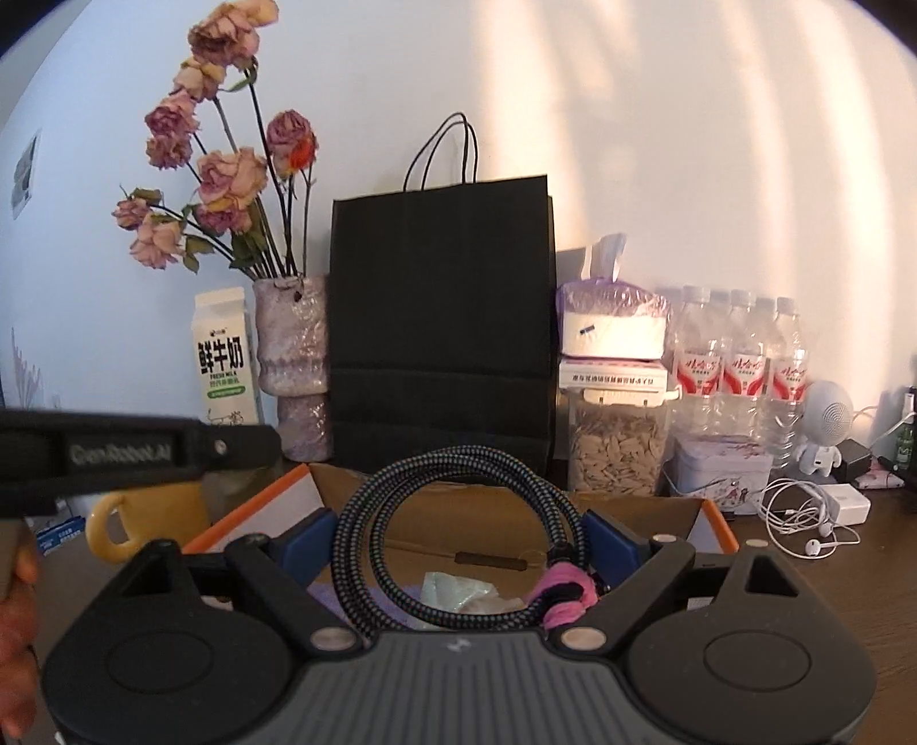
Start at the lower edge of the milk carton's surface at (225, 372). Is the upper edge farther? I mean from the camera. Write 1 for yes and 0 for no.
0

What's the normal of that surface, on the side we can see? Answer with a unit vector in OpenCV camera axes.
(0.35, 0.16, -0.92)

